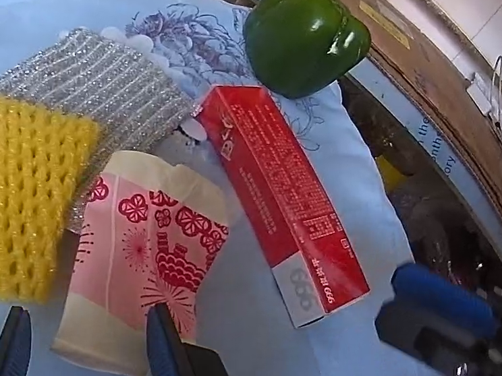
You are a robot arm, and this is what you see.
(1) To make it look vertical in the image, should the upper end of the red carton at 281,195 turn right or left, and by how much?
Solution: Turn it 27° right.
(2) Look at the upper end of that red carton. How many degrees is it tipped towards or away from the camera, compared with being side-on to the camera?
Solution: 19° away from the camera.
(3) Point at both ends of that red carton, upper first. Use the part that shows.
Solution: 218,84 and 333,311
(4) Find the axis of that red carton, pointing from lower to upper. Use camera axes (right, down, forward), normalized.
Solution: (-0.42, -0.84, 0.34)
